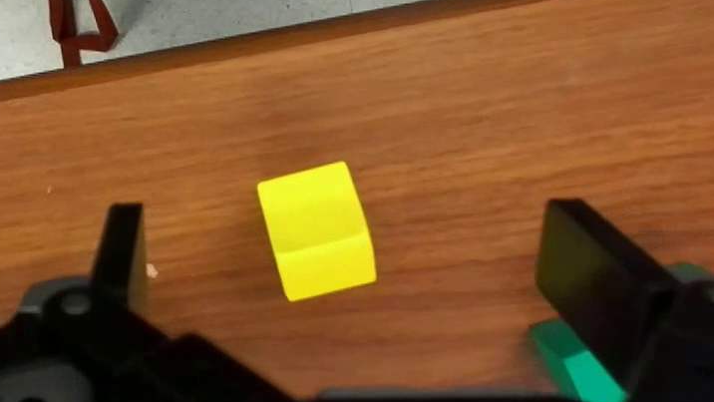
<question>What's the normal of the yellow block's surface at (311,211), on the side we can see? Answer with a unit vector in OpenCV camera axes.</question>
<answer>x=-0.08, y=-0.35, z=-0.93</answer>
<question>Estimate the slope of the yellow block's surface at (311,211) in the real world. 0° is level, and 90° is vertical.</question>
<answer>32 degrees</answer>
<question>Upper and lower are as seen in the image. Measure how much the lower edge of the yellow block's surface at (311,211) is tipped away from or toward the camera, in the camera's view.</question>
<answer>20 degrees toward</answer>
